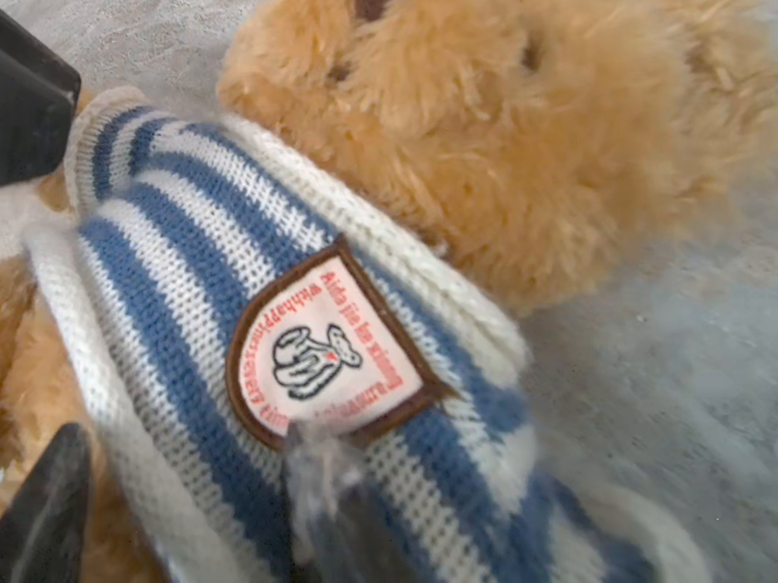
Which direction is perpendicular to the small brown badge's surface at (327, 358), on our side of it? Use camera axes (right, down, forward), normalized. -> (0.23, -0.26, -0.94)
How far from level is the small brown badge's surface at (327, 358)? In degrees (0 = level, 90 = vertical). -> 20°
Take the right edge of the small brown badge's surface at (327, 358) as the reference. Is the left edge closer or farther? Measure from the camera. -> closer
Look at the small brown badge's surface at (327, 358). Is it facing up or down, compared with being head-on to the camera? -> up
